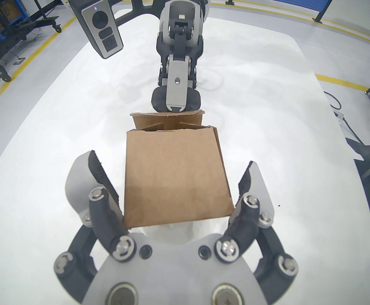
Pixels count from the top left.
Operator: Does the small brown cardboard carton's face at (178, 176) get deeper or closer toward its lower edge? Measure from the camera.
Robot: Closer.
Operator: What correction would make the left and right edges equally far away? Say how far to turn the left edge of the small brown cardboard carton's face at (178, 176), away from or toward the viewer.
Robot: Turn it 4° away from the viewer.
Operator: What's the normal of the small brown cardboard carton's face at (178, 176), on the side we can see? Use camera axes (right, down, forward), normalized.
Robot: (0.10, -0.47, -0.88)
